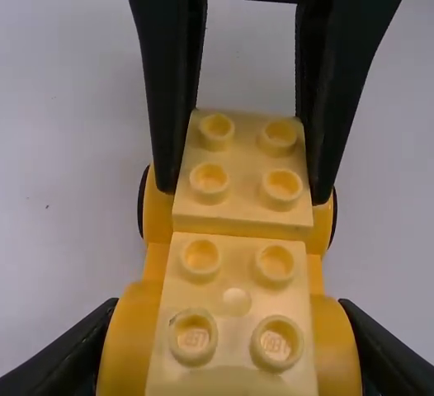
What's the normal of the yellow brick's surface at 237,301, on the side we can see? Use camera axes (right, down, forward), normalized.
x=0.05, y=-0.57, z=-0.82
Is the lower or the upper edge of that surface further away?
Upper
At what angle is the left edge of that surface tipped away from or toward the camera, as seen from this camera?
6 degrees toward
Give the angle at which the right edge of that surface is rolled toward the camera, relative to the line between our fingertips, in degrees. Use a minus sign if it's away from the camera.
-4
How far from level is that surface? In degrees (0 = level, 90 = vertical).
2 degrees
